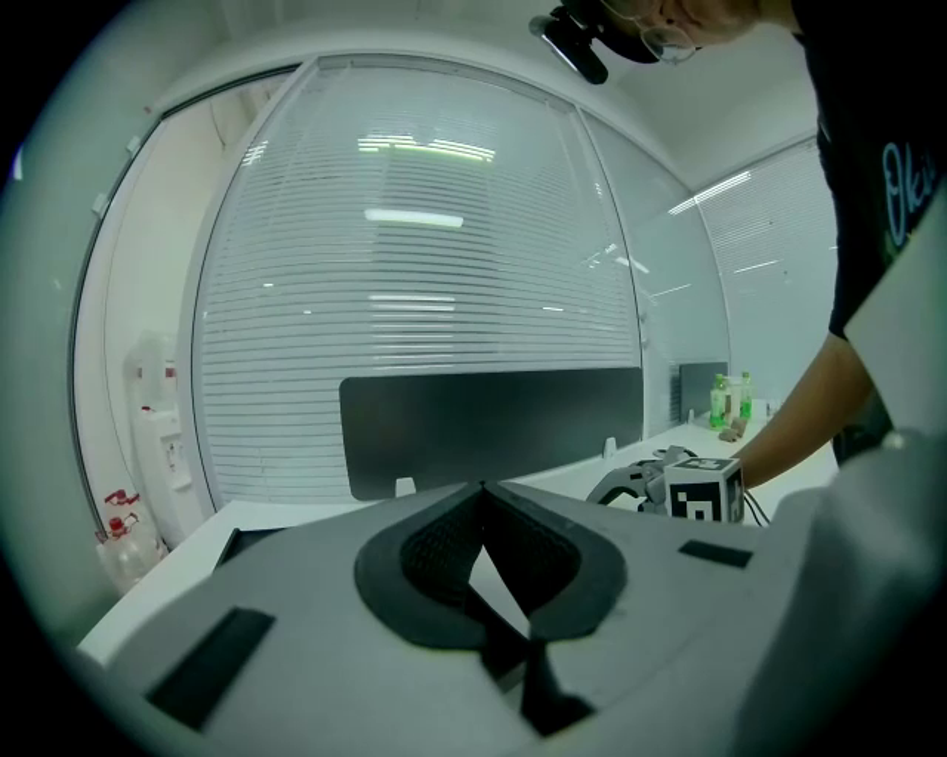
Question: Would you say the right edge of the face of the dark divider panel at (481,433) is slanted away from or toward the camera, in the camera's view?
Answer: Away from the camera.

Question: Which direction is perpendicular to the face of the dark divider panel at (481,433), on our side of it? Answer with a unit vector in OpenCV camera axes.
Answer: [0.29, 0.02, -0.96]

